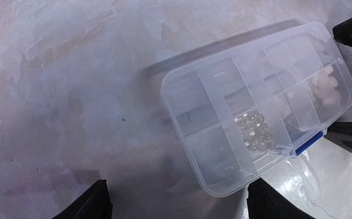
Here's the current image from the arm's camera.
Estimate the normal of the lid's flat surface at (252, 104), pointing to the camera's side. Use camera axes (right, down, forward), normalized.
[0.04, -0.17, -0.98]
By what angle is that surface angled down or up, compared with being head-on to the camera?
up by 13°
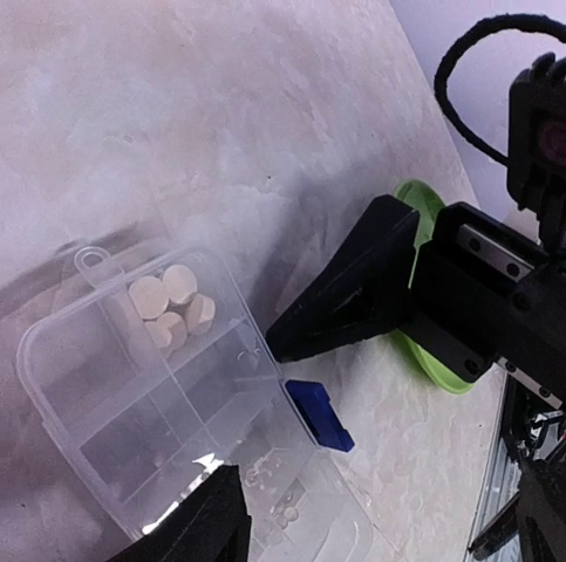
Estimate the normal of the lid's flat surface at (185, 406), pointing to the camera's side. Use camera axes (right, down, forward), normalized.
[0.72, -0.24, -0.65]
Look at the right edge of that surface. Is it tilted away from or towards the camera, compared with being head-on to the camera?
away from the camera
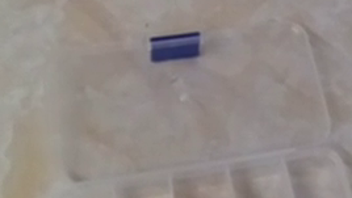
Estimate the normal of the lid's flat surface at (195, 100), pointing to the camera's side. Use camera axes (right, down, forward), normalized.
[-0.03, -0.48, -0.88]
